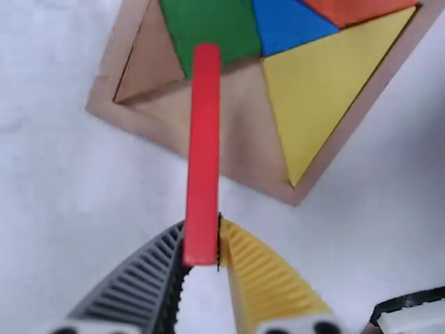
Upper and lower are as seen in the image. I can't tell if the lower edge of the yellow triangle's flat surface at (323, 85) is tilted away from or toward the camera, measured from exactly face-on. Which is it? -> away from the camera
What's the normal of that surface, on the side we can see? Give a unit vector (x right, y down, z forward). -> (0.04, 0.50, -0.86)
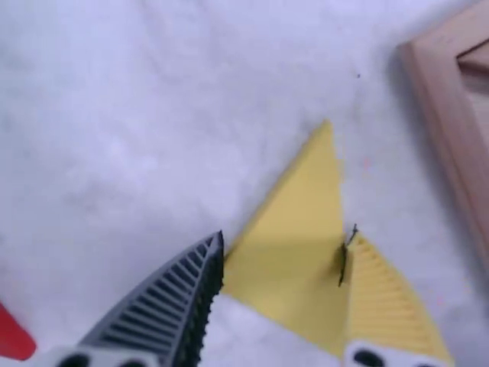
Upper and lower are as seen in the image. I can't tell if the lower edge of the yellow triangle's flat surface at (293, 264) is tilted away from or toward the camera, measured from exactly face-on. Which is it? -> away from the camera
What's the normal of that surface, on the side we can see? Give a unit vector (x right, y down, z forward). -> (-0.01, 0.31, -0.95)
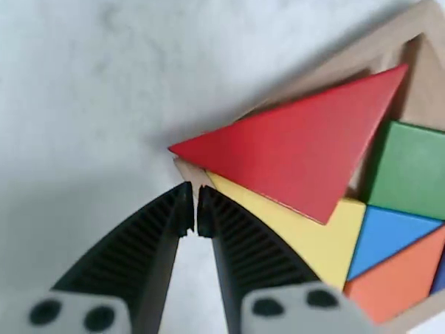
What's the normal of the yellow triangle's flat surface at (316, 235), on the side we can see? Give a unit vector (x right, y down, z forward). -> (0.02, 0.15, -0.99)
